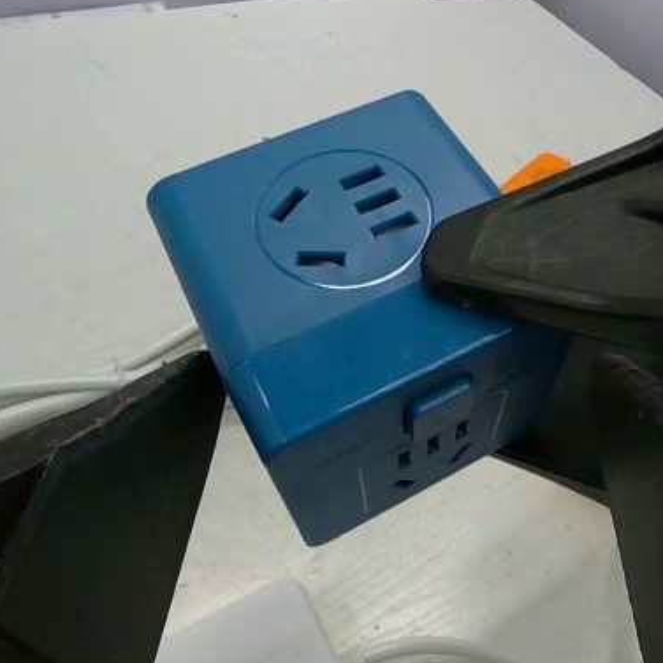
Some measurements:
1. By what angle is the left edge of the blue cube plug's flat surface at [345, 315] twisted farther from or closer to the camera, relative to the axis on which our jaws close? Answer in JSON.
{"direction": "closer", "degrees": 2}
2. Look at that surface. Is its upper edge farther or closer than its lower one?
farther
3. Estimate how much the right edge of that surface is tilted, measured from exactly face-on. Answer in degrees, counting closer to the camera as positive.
5
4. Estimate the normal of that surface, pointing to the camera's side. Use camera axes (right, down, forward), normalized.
[-0.09, -0.48, -0.87]
